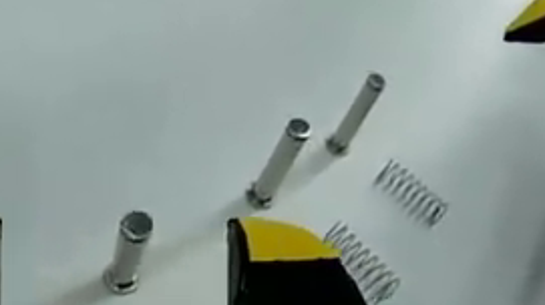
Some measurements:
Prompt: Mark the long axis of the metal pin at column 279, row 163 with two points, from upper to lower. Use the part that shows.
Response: column 303, row 119 and column 254, row 206

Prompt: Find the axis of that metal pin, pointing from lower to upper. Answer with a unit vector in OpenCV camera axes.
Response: (0.31, -0.61, -0.73)

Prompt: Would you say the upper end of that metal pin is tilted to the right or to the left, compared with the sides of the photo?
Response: right

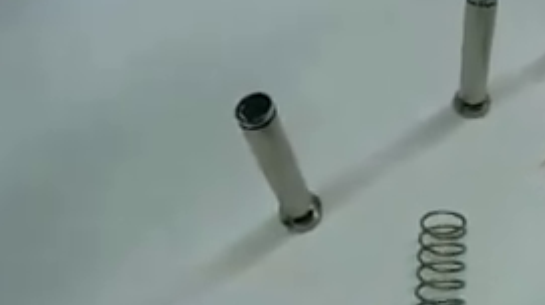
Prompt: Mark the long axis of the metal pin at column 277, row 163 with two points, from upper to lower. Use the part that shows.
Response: column 249, row 94 and column 309, row 230

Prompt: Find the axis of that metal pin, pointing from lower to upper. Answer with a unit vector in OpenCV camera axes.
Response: (-0.28, -0.61, -0.74)

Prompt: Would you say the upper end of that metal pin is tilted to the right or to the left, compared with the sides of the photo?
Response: left

